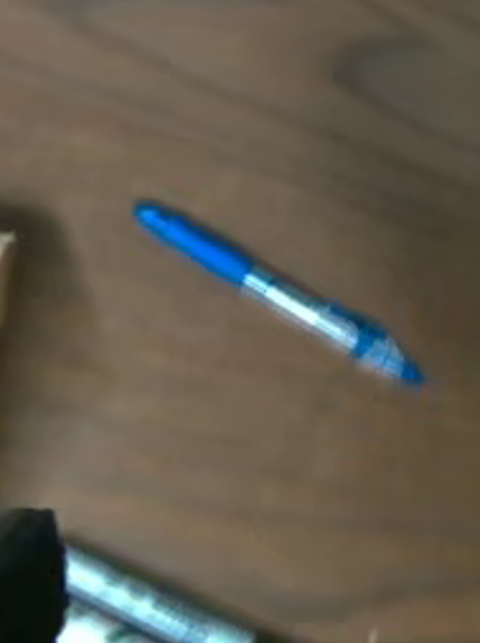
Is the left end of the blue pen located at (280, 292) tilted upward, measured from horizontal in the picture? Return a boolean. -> true
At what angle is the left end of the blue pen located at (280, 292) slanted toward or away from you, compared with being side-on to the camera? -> toward me by 6 degrees
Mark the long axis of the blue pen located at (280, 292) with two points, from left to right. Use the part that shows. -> (134, 208) and (424, 376)
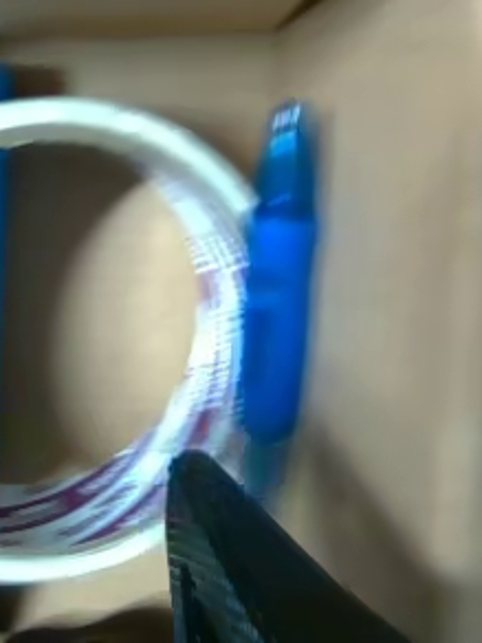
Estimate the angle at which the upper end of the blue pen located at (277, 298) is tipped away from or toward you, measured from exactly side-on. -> toward me by 30 degrees
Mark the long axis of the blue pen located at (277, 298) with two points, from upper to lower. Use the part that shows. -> (292, 102) and (262, 499)
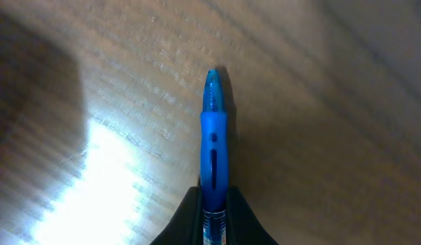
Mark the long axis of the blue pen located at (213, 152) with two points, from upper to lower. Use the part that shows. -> (212, 69) and (215, 244)
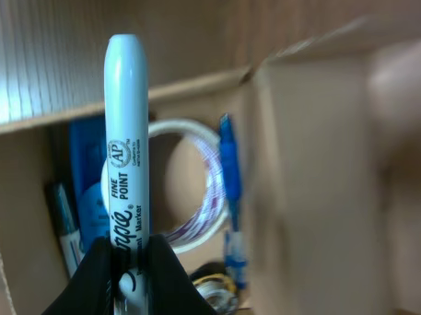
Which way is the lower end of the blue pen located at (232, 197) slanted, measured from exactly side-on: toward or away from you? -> away from me
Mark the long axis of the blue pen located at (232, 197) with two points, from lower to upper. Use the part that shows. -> (238, 288) and (227, 114)
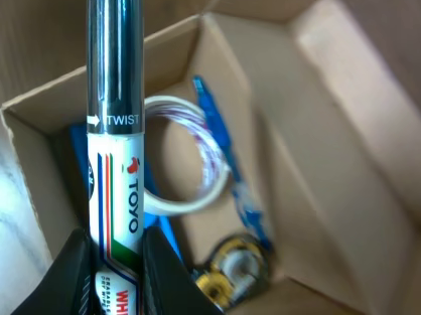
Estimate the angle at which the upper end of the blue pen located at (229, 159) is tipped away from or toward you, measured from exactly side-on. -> toward me by 16 degrees
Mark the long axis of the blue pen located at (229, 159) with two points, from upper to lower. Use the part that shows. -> (198, 75) and (263, 251)
